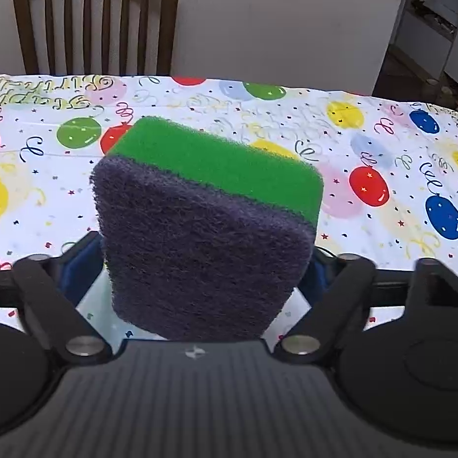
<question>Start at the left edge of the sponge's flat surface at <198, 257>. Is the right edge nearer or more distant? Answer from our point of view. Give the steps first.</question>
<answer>Normal (right, down, forward): x=-0.26, y=0.66, z=-0.70
Result: Nearer.</answer>
